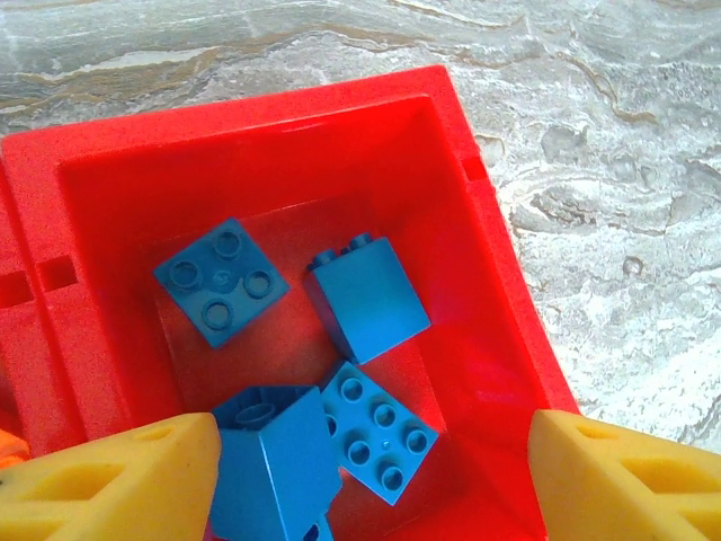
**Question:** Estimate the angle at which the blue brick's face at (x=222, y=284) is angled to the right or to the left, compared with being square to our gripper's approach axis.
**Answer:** To the right by 22 degrees

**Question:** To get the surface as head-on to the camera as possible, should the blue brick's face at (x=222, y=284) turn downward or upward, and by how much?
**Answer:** Turn it downward by 9 degrees

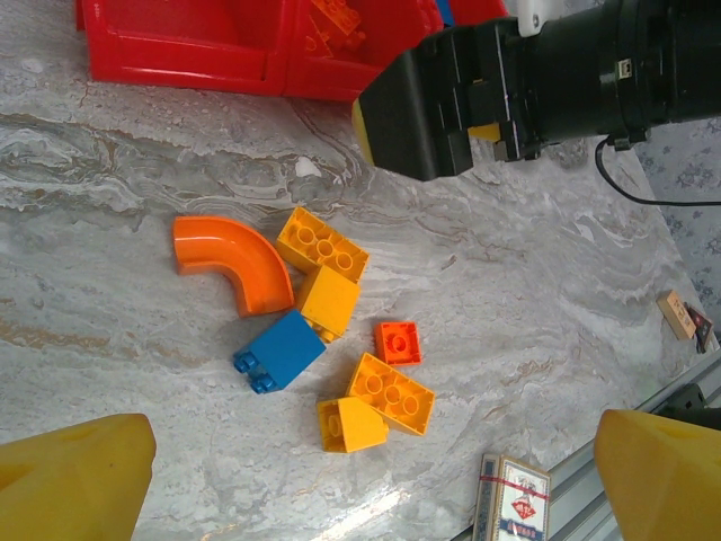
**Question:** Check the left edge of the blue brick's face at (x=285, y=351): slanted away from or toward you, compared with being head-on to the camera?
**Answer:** Toward me

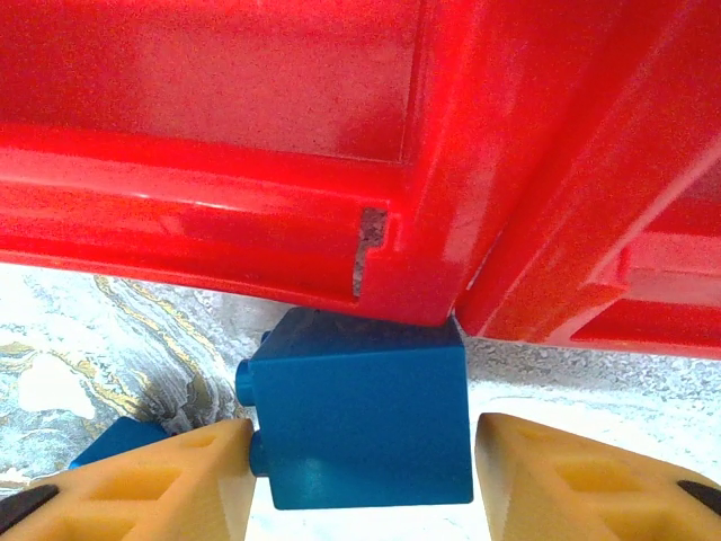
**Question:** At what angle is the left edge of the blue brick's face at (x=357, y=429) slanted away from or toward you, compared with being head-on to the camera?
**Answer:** Away from me by 6 degrees

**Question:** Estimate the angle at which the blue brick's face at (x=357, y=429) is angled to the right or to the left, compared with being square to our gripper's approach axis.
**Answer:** To the left by 5 degrees

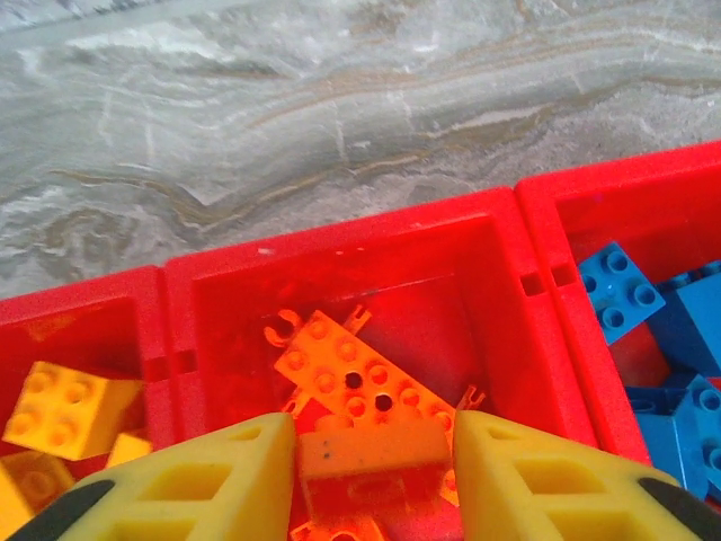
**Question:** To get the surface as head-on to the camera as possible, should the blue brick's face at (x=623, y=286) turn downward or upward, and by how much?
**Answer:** Turn it downward by 13 degrees

